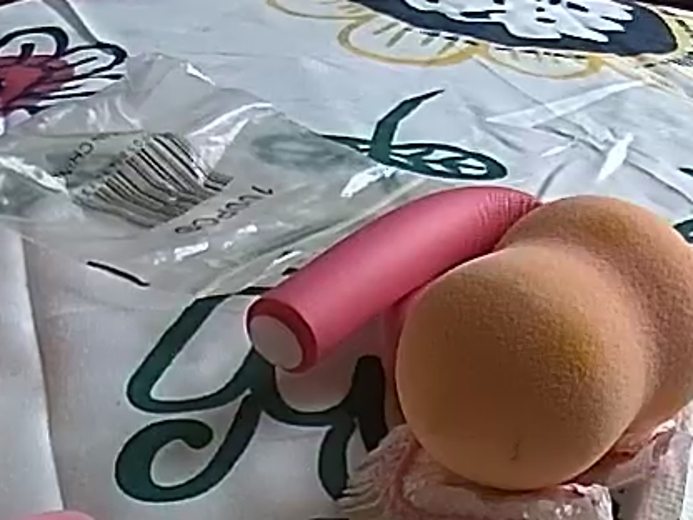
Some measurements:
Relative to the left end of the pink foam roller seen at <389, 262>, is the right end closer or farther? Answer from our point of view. Farther
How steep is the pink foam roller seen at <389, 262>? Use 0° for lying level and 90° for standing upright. 2 deg
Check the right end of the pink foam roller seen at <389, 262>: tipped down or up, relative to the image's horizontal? Up
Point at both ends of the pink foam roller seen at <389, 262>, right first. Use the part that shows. <527, 183> and <253, 346>
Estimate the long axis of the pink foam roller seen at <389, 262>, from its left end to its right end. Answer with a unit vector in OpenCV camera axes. x=0.62, y=-0.37, z=0.69
